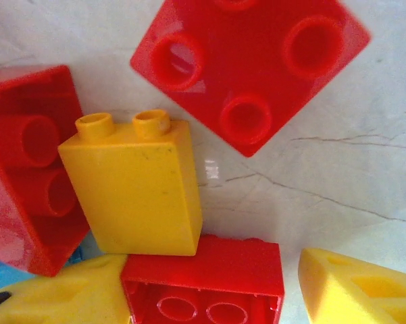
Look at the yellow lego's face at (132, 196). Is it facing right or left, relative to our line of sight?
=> Left.
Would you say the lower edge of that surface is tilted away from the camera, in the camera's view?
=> Yes.
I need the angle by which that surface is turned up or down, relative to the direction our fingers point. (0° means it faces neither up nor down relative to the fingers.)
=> Down by 2 degrees.
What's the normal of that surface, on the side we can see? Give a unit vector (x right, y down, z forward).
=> [-0.13, 0.48, -0.87]
